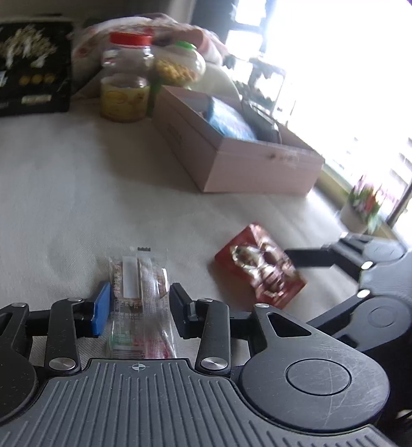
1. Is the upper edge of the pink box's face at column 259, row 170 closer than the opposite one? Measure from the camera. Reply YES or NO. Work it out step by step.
Normal (right, down, forward): [0.41, 0.68, -0.60]
Result: YES
